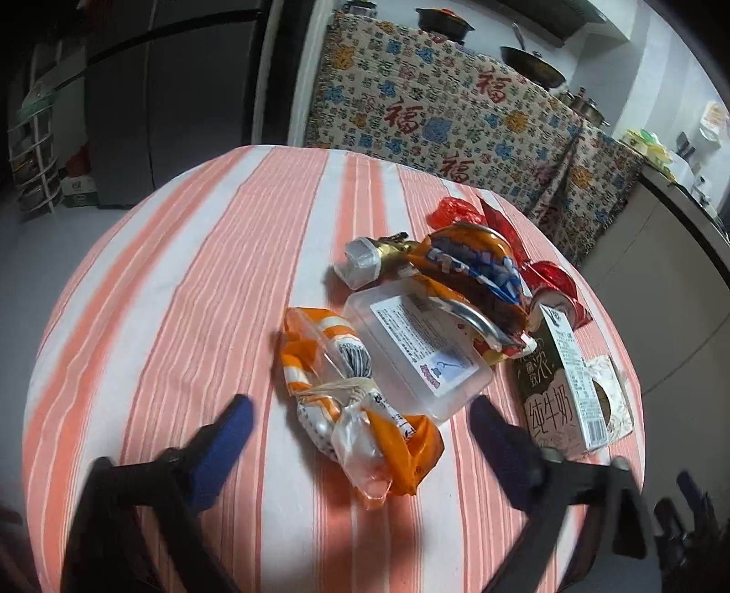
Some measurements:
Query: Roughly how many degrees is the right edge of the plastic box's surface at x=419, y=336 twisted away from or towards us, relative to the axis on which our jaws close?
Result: 10 deg away
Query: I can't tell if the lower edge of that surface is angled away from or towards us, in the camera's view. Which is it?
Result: towards
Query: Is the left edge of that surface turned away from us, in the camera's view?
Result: no
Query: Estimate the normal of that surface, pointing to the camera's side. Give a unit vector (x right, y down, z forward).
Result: [0.20, -0.64, -0.74]
